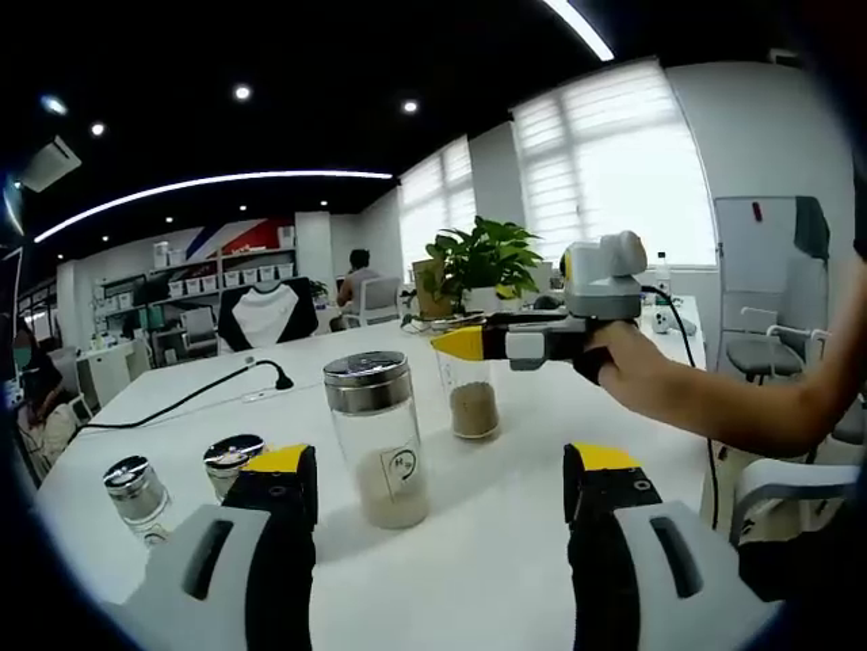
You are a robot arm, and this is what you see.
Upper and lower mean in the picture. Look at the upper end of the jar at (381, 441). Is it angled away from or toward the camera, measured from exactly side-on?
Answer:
toward
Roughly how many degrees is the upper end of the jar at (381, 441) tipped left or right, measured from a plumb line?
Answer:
3° right
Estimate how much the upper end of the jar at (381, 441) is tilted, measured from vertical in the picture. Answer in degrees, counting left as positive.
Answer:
10
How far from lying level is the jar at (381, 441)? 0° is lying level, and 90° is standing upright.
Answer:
86°
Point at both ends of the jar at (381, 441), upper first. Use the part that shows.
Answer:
(369, 352) and (399, 528)
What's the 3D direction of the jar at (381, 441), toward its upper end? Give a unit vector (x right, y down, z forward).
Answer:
(-0.07, -0.99, -0.10)
